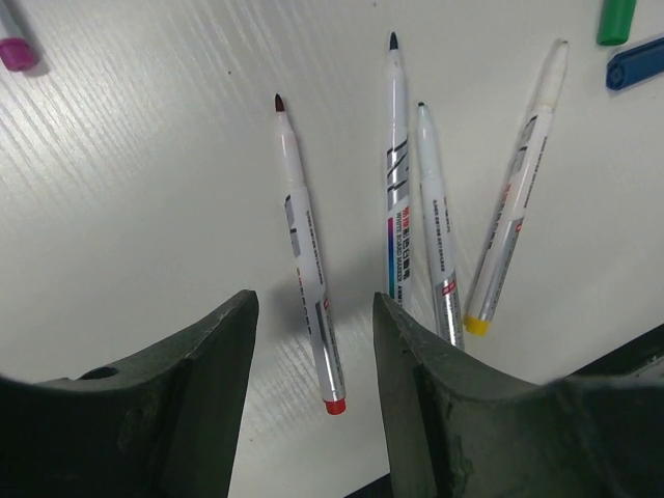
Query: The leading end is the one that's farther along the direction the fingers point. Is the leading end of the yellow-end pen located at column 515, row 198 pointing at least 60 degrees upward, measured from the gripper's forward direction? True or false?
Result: False.
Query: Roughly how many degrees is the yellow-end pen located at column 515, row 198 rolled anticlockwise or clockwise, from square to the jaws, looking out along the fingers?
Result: 20 degrees clockwise.
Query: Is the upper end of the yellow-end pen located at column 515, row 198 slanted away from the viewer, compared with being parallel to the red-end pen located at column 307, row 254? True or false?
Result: True.
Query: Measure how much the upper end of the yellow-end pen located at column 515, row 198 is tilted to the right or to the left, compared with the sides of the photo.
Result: 18 degrees right.
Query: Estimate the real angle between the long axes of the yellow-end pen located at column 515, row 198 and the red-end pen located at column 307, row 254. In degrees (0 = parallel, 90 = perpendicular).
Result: 24 degrees.
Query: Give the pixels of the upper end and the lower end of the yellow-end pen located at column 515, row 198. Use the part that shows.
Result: column 565, row 41 and column 471, row 333
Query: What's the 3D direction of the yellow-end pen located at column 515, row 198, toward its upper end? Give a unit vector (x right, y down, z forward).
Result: [0.26, -0.96, -0.13]
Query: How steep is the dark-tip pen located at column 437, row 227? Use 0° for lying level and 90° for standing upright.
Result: 2 degrees.
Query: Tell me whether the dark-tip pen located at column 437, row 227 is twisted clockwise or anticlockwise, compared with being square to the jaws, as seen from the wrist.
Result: Anticlockwise.
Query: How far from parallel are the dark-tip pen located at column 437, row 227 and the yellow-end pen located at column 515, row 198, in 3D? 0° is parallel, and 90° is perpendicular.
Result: 24 degrees.
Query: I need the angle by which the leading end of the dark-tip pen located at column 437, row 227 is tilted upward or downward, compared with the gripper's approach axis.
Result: 50 degrees up.
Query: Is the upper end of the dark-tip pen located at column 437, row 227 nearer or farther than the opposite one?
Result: Nearer.
